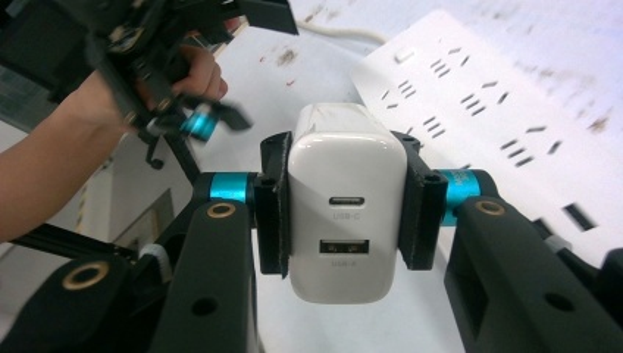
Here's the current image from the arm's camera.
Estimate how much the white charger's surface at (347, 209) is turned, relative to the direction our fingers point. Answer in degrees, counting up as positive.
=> 0
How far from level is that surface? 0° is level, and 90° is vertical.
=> 59 degrees
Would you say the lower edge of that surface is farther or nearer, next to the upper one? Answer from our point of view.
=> farther
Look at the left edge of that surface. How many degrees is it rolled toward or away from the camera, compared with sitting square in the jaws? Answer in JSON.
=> {"direction": "away", "degrees": 1}
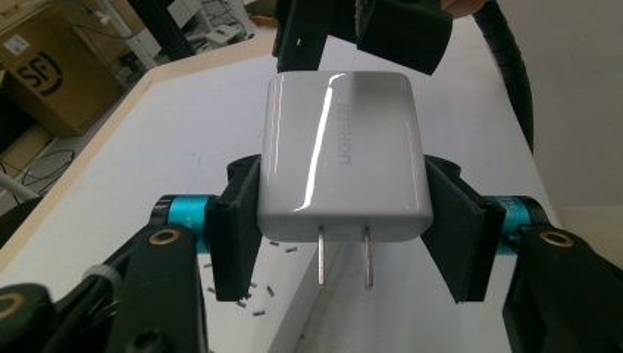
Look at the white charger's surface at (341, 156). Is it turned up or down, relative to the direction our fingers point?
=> up
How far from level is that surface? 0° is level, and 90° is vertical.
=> 23 degrees
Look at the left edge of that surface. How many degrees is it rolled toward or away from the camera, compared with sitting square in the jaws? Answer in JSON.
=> {"direction": "away", "degrees": 1}
